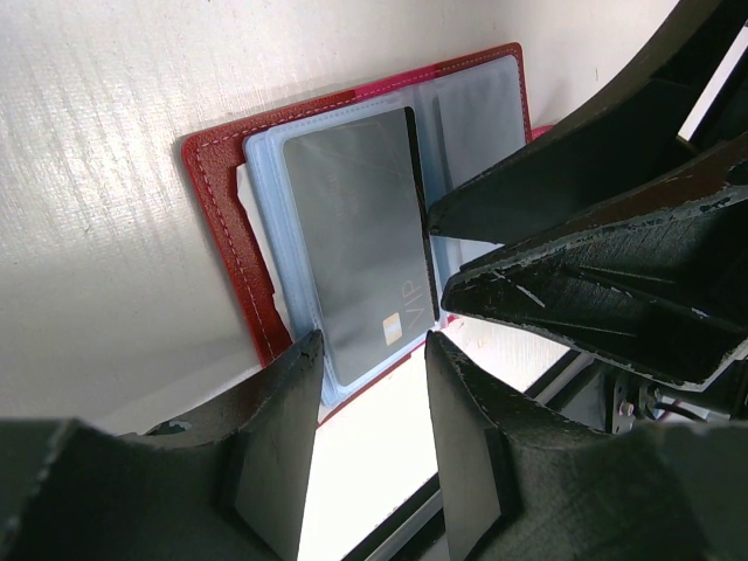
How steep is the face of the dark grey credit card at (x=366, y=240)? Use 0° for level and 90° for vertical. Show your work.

Normal (right, down, forward): (0.66, 0.18, -0.73)
Up: (0.67, 0.18, -0.72)
Result: 1°

